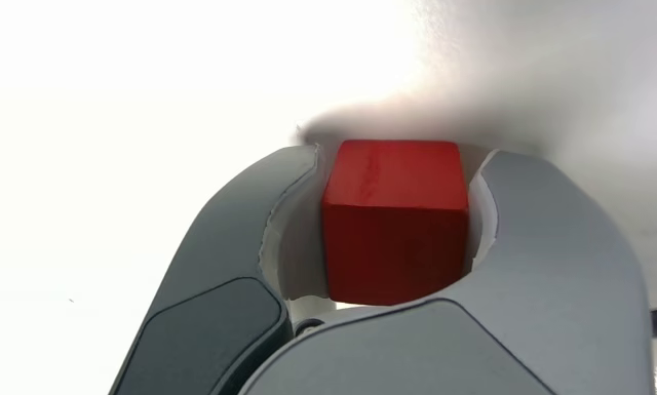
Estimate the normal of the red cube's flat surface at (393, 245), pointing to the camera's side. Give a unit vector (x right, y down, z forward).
[-0.18, 0.50, -0.85]
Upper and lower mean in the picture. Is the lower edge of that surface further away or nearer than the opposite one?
further away
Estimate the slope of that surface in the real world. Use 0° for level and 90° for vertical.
6°
